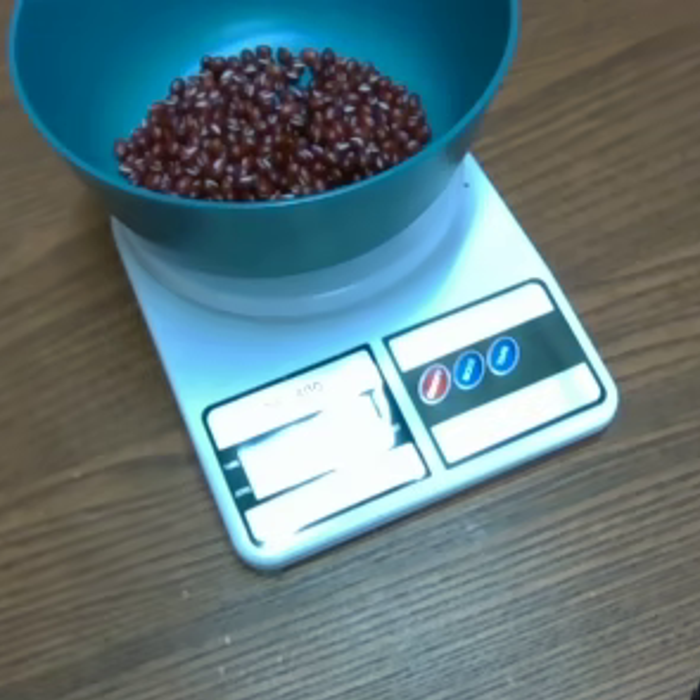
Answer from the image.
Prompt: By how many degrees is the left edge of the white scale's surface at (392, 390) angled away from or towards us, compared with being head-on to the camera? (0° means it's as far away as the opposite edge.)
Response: 4° towards us

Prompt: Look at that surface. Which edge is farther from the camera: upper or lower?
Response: The upper edge

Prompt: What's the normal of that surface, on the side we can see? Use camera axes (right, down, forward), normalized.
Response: (0.02, -0.41, -0.91)

